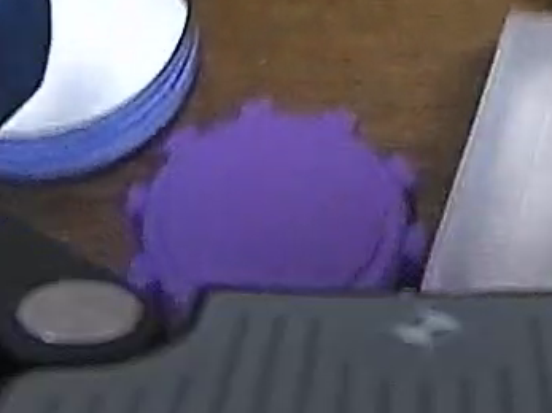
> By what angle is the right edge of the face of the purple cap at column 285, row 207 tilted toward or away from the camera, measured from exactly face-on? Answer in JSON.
{"direction": "toward", "degrees": 5}
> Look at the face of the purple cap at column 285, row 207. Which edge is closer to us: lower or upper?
lower
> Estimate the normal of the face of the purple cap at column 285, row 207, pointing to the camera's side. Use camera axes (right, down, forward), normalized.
x=-0.08, y=-0.53, z=-0.84
